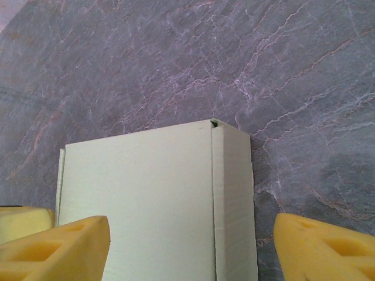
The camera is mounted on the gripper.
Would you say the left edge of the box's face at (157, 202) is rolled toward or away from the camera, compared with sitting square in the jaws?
Away from the camera.
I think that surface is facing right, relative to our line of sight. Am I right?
No.
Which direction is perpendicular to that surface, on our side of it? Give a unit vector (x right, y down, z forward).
x=-0.57, y=-0.15, z=-0.81
